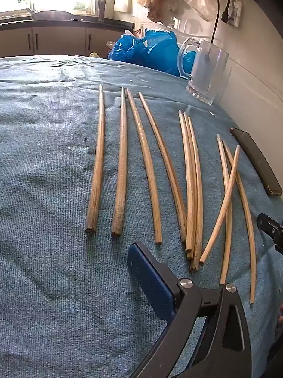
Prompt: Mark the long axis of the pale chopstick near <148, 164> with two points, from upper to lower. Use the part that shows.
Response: <127, 88> and <158, 243>

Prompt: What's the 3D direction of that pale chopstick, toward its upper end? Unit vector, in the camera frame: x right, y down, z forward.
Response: x=-0.09, y=-0.80, z=0.59

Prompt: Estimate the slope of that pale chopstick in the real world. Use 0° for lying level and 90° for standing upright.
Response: 1°

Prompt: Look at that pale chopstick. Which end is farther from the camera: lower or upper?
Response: upper

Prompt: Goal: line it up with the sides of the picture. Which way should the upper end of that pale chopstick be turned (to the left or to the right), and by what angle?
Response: turn it right by 11°

